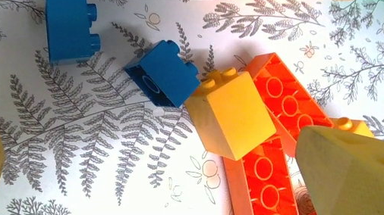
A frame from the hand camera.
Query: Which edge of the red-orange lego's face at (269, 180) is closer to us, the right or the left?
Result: Left.
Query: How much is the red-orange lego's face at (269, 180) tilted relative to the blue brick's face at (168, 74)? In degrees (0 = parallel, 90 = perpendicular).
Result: 4°.
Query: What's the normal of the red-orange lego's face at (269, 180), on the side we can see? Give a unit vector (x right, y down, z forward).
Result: [0.40, 0.01, -0.92]
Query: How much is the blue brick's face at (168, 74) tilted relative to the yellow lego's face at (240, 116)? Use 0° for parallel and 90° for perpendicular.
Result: 1°.
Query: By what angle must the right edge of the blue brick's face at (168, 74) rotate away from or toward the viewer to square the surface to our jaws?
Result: Turn it toward the viewer by 19°.
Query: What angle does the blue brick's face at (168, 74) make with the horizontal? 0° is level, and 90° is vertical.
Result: 1°.
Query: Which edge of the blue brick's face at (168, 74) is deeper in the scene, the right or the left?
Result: Right.
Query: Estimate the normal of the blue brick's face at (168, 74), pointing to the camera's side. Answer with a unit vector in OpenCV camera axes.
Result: [0.46, 0.03, -0.89]
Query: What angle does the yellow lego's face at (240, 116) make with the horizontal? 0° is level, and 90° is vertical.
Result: 1°.
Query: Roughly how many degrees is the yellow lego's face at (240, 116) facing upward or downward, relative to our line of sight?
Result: Down by 2°.
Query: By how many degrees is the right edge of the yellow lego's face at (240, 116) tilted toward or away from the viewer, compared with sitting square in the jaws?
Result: Away by 18°.
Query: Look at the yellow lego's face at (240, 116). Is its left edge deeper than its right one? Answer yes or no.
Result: No.
